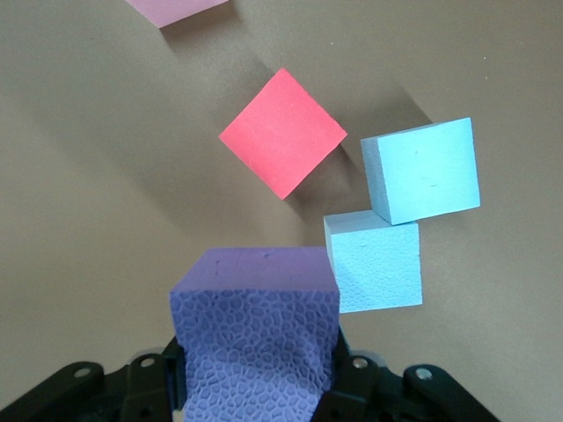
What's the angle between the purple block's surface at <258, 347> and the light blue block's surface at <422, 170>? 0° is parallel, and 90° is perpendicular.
3 degrees
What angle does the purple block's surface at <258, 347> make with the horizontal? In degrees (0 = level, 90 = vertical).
4 degrees
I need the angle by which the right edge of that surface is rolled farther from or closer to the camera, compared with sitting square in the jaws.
Closer by 2 degrees
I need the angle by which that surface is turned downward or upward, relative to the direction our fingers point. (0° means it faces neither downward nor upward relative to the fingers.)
Down by 2 degrees
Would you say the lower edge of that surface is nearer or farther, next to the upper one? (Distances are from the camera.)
Farther
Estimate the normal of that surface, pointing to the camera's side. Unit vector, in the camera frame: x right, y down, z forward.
x=-0.04, y=0.12, z=-0.99
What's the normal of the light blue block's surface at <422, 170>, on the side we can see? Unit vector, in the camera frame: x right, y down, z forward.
x=-0.04, y=0.17, z=-0.98
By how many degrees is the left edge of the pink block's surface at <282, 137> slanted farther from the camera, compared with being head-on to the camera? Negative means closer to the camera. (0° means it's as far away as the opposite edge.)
2
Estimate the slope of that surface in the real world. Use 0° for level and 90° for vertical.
0 degrees
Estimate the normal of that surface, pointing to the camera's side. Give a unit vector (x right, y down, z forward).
x=-0.03, y=0.18, z=-0.98
